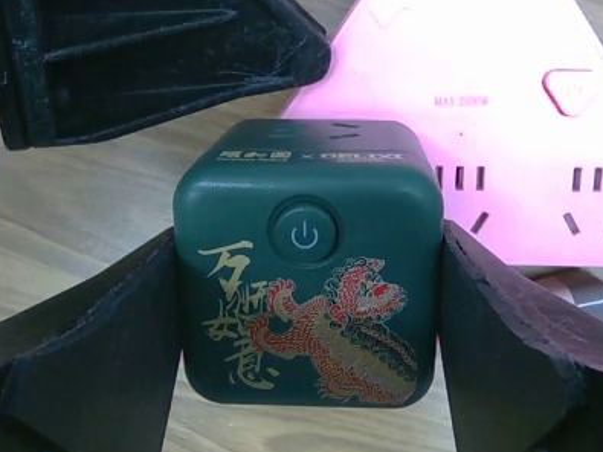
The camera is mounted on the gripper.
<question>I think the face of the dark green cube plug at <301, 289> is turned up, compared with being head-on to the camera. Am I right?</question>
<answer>no</answer>
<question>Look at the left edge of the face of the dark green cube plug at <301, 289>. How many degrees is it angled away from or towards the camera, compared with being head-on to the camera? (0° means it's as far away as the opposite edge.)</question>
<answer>3 degrees away from the camera</answer>
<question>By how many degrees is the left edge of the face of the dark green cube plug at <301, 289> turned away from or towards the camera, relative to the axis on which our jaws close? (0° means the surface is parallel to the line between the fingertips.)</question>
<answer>0 degrees</answer>
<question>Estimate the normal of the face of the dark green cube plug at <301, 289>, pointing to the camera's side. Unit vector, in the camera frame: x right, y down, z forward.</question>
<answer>x=-0.05, y=0.32, z=-0.95</answer>
